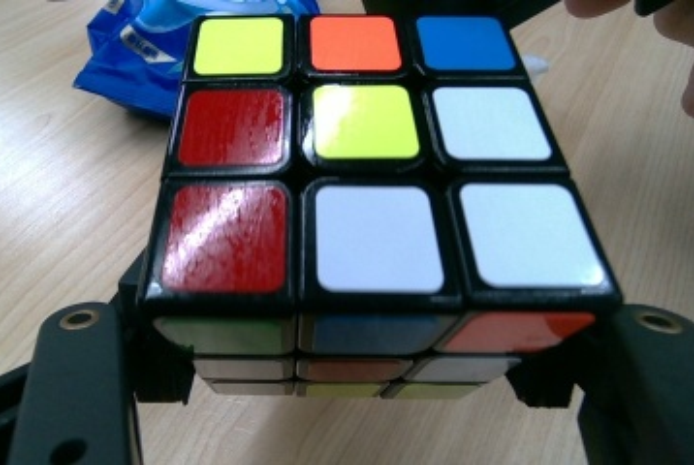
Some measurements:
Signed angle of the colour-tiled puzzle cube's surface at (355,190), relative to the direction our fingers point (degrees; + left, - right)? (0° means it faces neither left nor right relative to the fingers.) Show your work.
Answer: Normal (right, down, forward): x=0.11, y=-0.43, z=-0.90
Fingers: x=-0.12, y=-0.30, z=0.95
Result: 0
